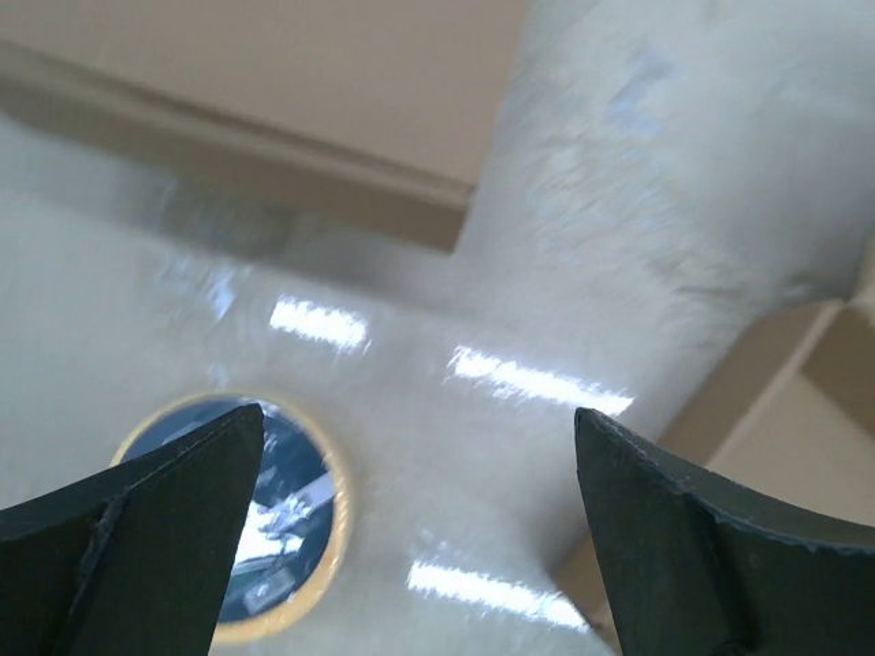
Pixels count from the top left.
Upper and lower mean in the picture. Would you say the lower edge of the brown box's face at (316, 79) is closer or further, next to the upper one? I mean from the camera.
closer
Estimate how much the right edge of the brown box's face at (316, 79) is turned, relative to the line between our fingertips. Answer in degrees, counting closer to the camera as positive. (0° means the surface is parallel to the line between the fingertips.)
-4
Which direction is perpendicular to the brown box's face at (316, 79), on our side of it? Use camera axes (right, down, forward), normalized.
[0.07, -0.14, -0.99]
